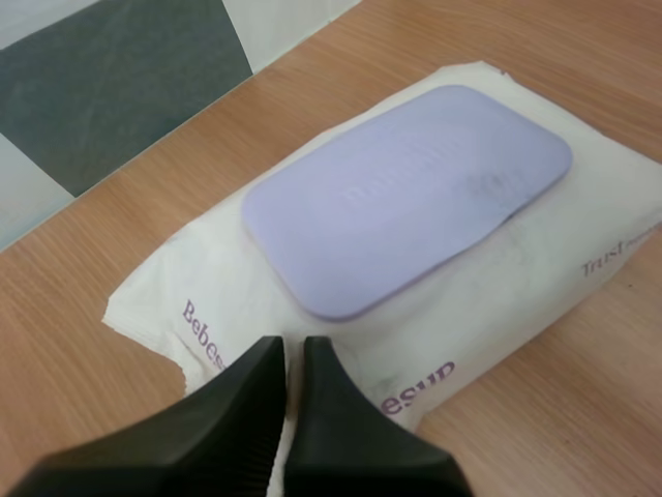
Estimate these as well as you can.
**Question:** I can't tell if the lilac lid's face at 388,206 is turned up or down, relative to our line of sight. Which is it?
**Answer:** Up

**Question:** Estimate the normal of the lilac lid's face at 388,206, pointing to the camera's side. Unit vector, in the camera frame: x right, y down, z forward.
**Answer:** x=-0.16, y=-0.49, z=-0.86

